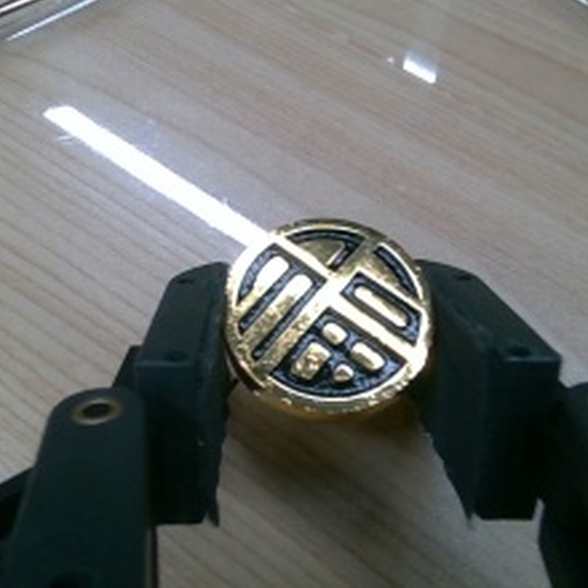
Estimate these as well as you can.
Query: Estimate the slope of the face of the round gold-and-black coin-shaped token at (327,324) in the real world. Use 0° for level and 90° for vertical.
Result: 4°
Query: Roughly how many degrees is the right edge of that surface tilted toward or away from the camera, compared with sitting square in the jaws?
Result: toward the camera by 4°
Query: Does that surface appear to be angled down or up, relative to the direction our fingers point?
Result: up
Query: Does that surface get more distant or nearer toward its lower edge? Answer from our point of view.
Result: nearer
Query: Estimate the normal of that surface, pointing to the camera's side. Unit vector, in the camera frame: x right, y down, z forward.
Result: x=-0.02, y=-0.35, z=-0.93
